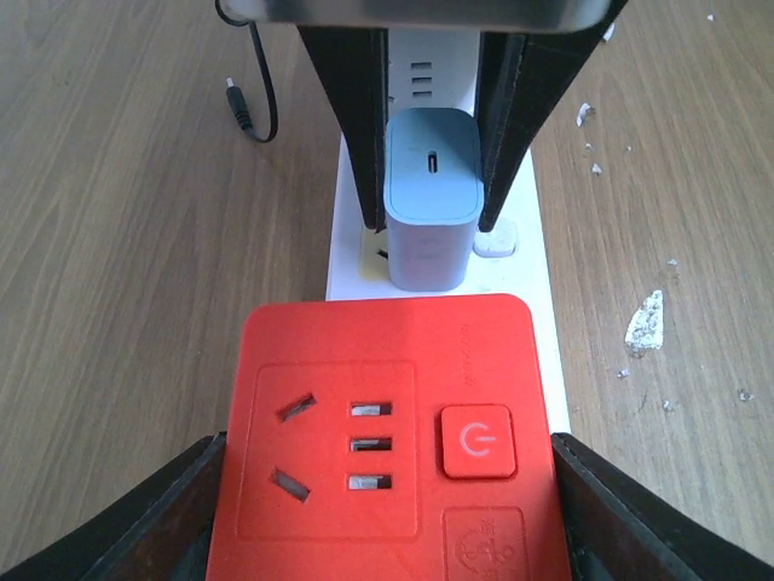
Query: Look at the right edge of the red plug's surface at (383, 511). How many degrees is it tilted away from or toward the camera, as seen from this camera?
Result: 5° toward.
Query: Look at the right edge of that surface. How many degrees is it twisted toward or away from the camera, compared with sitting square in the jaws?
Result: 5° toward.
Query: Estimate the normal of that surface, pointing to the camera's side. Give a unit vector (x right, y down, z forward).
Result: (-0.09, -0.44, -0.89)
